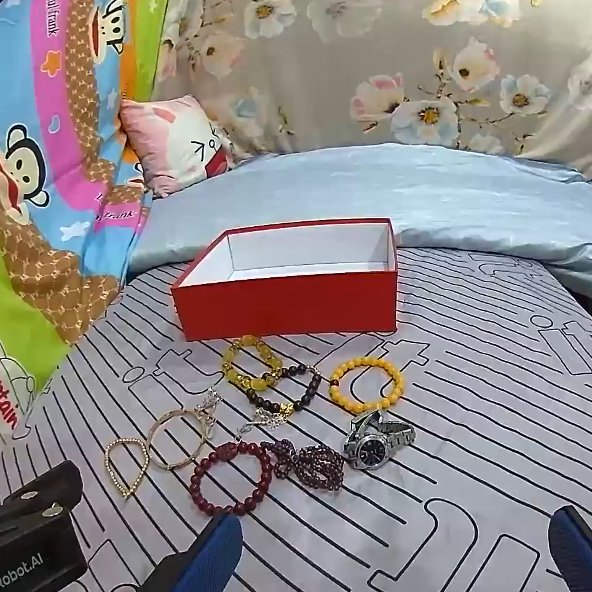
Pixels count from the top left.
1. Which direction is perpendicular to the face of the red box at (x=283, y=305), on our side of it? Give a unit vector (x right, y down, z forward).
(-0.15, 0.48, -0.87)
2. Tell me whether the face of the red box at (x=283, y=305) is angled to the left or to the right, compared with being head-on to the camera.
Left
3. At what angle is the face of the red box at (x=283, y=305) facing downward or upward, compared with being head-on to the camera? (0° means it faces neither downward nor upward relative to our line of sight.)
Down by 30°
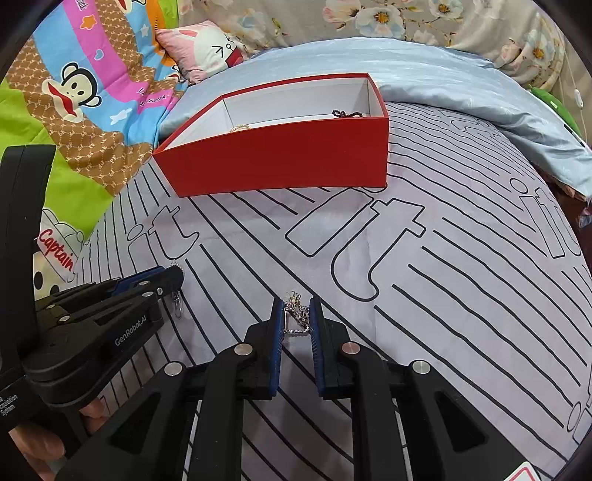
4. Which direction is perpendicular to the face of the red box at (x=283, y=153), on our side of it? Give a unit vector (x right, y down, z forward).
(-0.17, 0.81, -0.56)
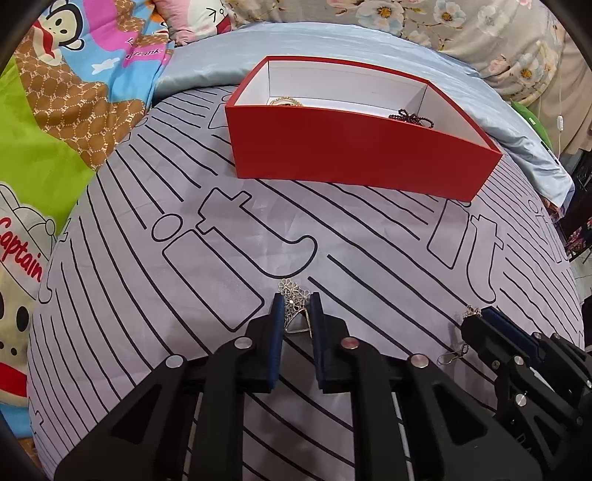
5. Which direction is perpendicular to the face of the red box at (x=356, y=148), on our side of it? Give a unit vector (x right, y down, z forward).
(-0.05, 0.86, -0.51)
